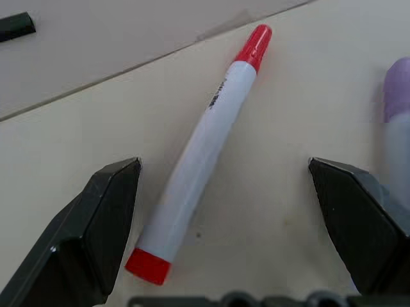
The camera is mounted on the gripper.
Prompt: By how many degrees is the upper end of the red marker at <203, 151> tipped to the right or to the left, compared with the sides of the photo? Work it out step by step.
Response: Ends: upper <265, 25>; lower <141, 277>
Result: 26 degrees right.

